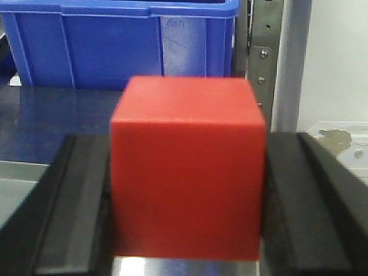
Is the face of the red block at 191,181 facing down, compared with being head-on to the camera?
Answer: Yes
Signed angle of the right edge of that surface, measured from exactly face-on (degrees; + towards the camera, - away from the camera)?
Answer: -5
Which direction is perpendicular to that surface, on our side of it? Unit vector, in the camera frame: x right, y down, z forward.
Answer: x=0.06, y=0.55, z=-0.83
